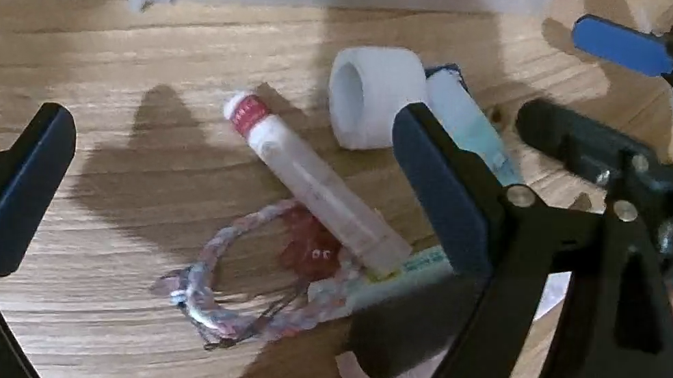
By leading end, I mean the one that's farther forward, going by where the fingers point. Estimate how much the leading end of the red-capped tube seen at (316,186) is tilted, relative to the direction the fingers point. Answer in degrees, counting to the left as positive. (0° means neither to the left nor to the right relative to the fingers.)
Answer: 40
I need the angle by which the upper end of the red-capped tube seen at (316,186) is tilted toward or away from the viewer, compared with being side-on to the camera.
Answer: 10 degrees away from the viewer
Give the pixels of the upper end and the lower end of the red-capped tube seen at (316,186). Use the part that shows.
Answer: (232,96) and (401,270)
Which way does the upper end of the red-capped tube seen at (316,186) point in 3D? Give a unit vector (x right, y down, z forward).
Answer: [-0.69, -0.71, 0.12]
